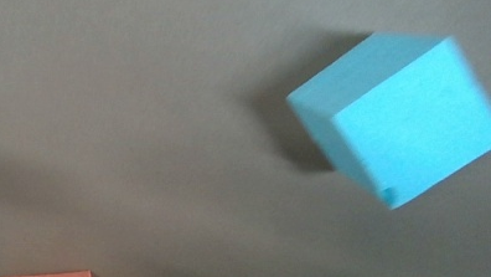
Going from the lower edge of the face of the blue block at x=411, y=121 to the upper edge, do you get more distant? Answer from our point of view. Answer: No
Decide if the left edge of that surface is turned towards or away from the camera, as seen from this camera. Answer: Towards the camera
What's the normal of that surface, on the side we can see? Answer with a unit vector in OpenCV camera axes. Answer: (0.26, 0.23, -0.94)
